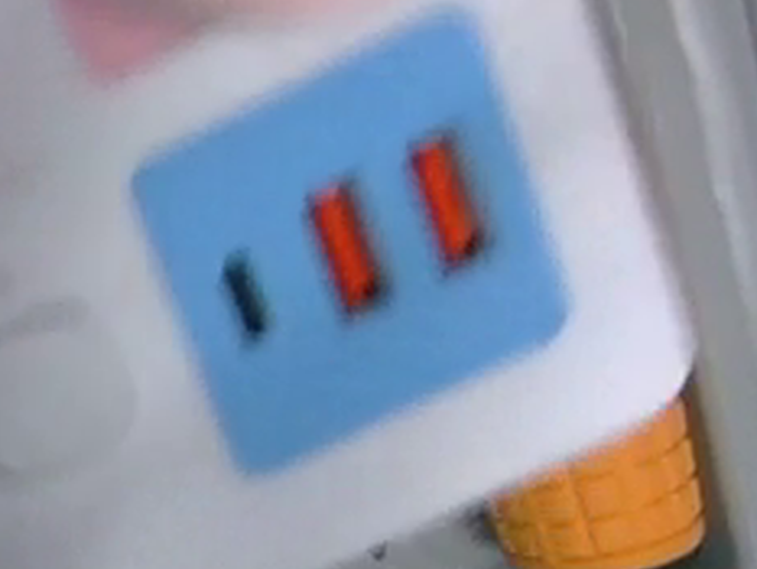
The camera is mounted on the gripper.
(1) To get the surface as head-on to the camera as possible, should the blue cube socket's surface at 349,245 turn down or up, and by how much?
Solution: turn it up by 4°
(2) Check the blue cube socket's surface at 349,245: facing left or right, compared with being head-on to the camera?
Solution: right
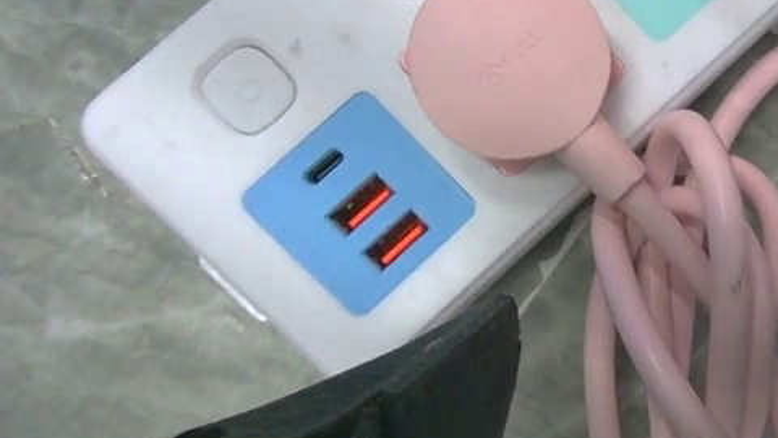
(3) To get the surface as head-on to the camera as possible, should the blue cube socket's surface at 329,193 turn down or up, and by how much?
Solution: turn it up by 1°
